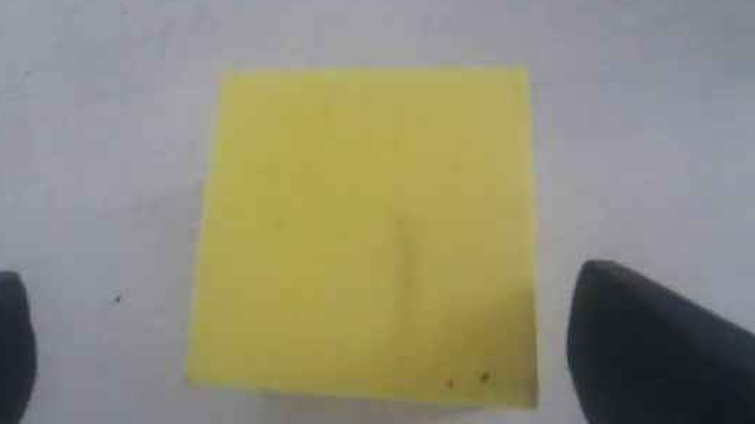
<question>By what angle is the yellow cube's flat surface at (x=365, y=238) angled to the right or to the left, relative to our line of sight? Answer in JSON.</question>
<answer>{"direction": "left", "degrees": 5}</answer>
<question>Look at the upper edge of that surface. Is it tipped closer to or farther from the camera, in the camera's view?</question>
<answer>farther</answer>
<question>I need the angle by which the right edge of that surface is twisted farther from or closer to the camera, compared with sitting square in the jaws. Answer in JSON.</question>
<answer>{"direction": "closer", "degrees": 13}</answer>
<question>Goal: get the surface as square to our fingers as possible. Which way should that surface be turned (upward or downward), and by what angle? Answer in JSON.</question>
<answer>{"turn": "down", "degrees": 40}</answer>
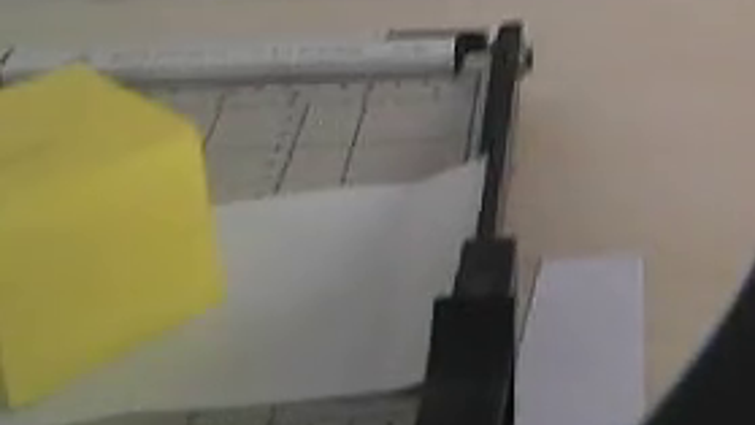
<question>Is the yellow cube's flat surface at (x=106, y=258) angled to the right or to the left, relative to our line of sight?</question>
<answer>right</answer>
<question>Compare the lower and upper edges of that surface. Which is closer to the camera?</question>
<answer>upper</answer>
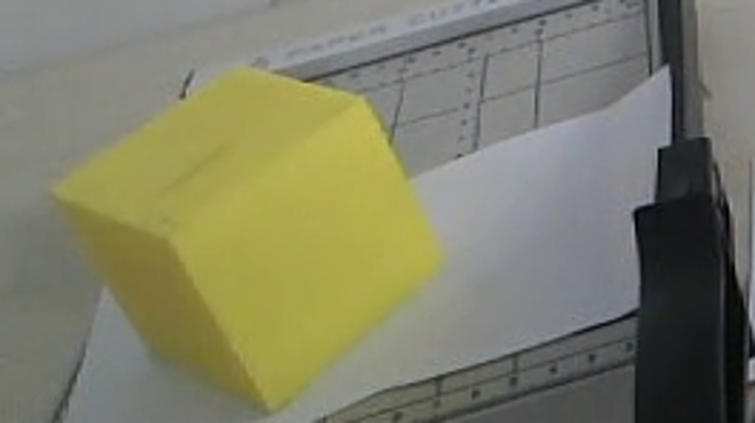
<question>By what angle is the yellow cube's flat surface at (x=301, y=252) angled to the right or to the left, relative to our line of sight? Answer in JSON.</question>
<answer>{"direction": "right", "degrees": 33}</answer>
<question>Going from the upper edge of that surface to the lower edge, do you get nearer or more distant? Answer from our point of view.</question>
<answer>more distant</answer>
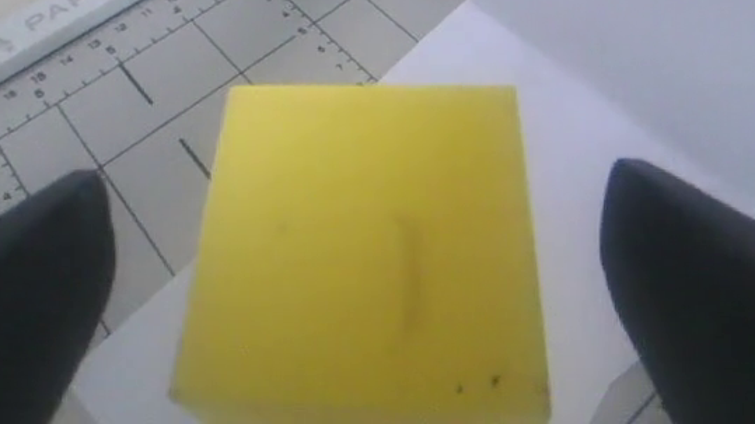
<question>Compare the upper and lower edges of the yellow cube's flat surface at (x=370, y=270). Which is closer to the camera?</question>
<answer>lower</answer>
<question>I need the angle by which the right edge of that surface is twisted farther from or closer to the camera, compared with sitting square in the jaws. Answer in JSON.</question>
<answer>{"direction": "closer", "degrees": 5}</answer>
